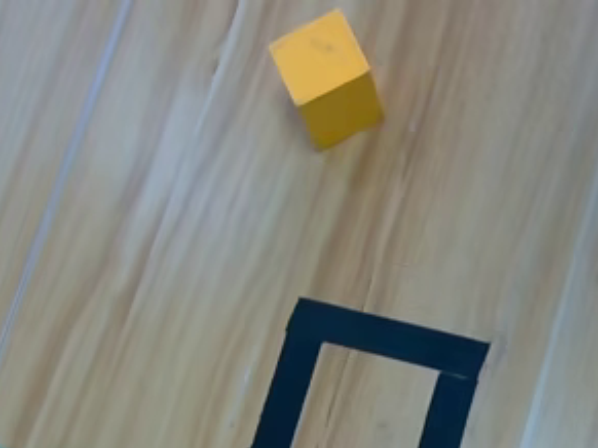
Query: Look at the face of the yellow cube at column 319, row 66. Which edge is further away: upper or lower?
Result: Upper.
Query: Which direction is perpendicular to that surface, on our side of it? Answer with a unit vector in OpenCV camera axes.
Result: (-0.30, -0.44, -0.85)
